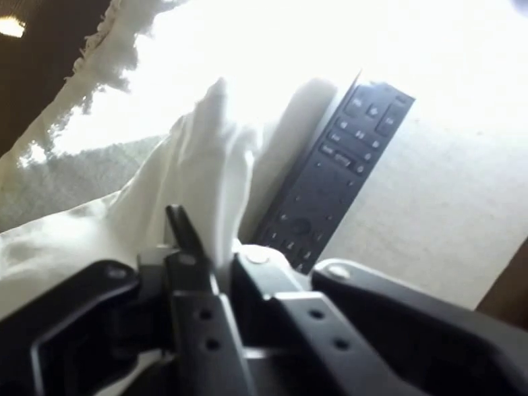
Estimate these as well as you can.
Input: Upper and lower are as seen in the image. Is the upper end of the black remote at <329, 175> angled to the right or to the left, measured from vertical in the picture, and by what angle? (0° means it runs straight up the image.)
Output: 30° to the right
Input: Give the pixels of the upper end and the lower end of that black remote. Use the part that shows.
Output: <384, 82> and <280, 261>
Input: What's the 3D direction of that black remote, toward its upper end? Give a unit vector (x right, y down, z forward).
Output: (0.48, -0.88, 0.04)
